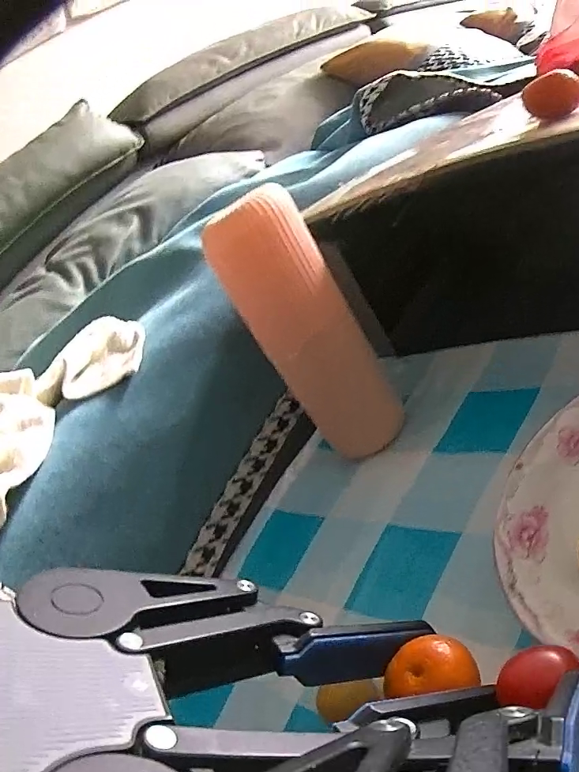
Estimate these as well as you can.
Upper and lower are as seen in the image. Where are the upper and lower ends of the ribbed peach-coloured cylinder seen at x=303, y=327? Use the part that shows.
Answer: x=234, y=202 and x=380, y=451
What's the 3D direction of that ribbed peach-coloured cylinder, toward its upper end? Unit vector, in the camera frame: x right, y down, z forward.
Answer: x=-0.54, y=-0.75, z=-0.37
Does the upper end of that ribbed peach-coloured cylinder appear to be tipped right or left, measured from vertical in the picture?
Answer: left
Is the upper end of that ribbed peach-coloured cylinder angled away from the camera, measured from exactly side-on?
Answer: no
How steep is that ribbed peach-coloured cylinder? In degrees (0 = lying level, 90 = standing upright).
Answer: 86°
